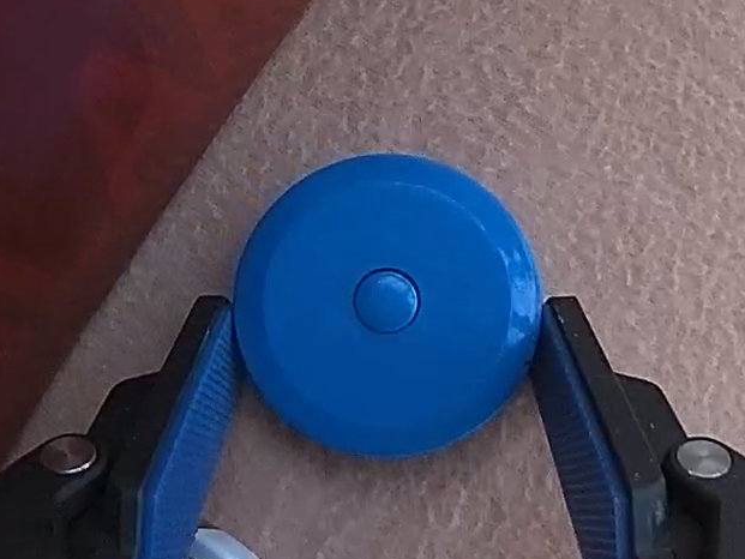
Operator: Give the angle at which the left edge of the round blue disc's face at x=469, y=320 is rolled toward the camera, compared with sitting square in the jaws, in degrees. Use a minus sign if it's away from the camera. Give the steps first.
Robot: Normal (right, down, forward): (-0.03, -0.04, -1.00)
Line between the fingertips: (1.00, 0.00, -0.01)
Result: -1
